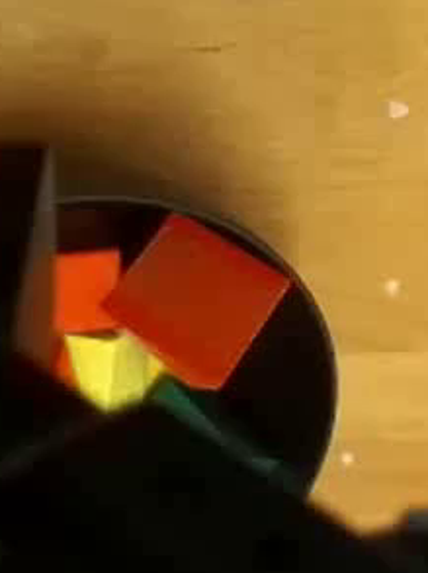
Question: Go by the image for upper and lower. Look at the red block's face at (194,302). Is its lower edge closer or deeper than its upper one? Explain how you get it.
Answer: Normal (right, down, forward): [-0.10, -0.37, -0.92]
Result: closer

